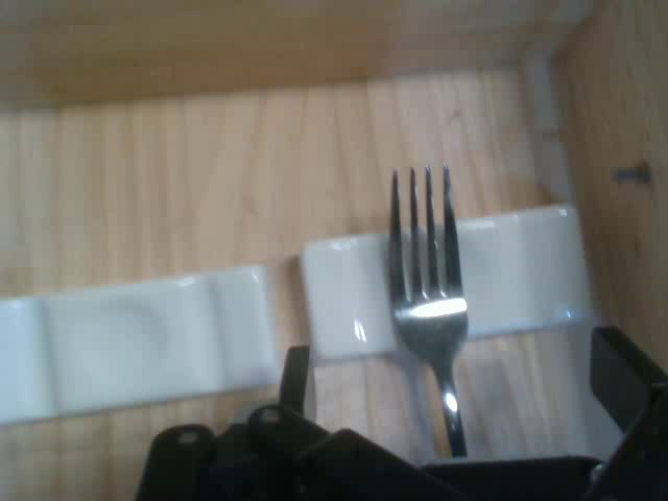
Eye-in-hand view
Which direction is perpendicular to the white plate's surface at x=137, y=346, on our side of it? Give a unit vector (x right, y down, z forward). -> (0.06, -0.07, -1.00)
